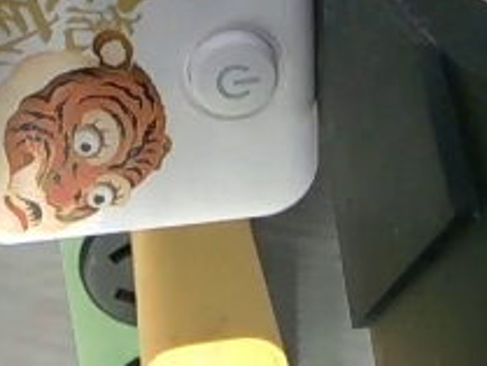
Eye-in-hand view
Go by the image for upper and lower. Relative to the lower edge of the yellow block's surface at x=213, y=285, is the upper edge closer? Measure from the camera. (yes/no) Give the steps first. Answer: Normal (right, down, forward): x=-0.05, y=-0.75, z=-0.66
Result: No
